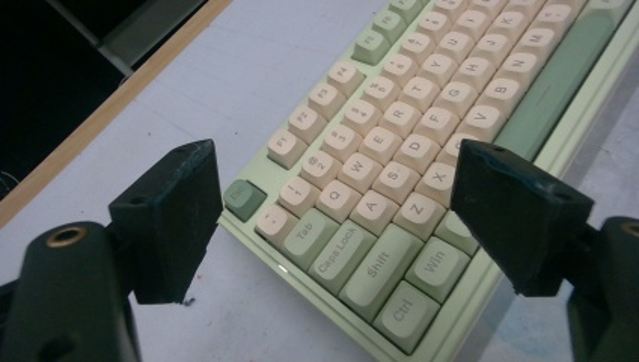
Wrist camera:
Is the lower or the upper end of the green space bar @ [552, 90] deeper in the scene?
The upper end

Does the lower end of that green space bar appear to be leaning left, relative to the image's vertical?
Yes

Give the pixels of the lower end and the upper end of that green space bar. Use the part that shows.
[511, 151] and [604, 13]

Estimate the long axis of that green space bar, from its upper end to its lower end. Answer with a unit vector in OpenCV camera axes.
(-0.62, 0.76, -0.20)

